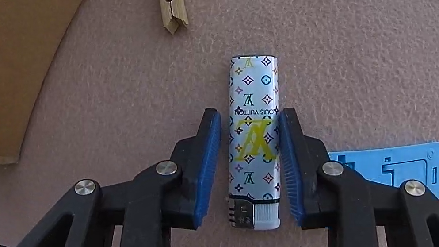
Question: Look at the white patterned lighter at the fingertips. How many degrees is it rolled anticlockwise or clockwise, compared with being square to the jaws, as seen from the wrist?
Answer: 1° clockwise

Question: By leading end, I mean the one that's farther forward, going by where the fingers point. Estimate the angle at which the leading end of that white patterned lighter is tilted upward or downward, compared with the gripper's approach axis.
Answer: 52° up

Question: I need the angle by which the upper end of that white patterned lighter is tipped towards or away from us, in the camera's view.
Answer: 3° away

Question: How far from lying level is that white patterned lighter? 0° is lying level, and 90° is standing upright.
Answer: 2°

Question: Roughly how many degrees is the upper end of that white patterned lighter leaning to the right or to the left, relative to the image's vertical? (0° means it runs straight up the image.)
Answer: 1° right

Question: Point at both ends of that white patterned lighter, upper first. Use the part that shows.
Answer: 255,55 and 253,230

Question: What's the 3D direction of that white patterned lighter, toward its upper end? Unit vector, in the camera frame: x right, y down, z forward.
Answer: [0.04, -0.99, 0.12]

